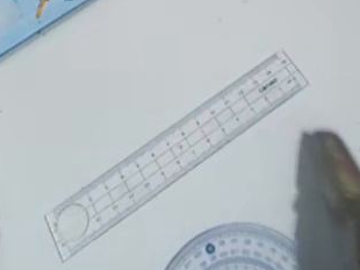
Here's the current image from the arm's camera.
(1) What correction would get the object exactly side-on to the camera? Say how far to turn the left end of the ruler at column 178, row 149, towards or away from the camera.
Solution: Turn it 7° away from the camera.
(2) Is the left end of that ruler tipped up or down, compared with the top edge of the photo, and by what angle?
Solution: 36° down.
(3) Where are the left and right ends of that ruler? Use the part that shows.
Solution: column 53, row 240 and column 295, row 63
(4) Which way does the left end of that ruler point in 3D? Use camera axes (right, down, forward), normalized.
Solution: x=-0.84, y=0.52, z=-0.13
